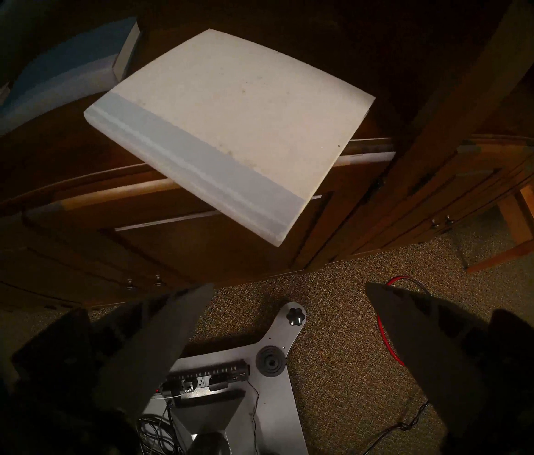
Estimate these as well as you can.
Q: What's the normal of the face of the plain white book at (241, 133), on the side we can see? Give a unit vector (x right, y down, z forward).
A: [0.02, -0.36, -0.93]
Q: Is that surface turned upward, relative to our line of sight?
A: yes
